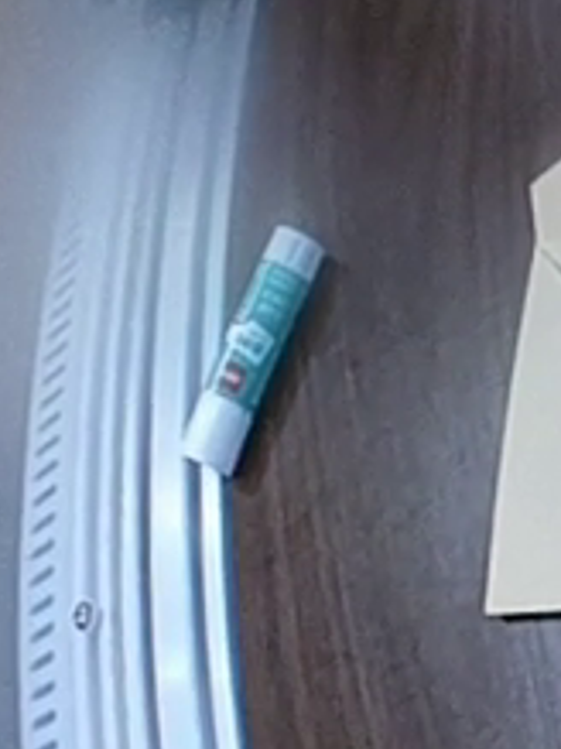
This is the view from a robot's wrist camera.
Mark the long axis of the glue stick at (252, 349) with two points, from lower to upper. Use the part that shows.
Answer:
(205, 466) and (304, 234)
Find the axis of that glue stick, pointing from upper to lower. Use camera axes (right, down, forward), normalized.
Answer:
[-0.41, 0.90, -0.12]
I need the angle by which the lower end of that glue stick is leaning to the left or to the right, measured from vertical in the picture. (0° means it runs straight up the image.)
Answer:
To the left by 23°.
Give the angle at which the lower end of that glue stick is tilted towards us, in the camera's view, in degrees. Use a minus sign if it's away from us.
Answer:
7
